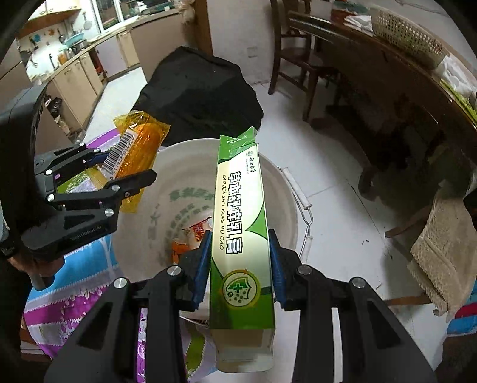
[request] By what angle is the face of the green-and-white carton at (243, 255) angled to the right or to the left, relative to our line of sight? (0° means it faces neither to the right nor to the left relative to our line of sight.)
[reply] 15° left
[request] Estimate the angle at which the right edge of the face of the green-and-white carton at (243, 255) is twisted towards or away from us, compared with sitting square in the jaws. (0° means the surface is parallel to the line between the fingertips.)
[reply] 15° towards
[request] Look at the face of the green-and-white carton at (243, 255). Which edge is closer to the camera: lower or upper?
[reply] lower
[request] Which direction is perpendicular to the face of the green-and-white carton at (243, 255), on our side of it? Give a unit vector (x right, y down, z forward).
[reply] x=-0.26, y=-0.60, z=-0.76
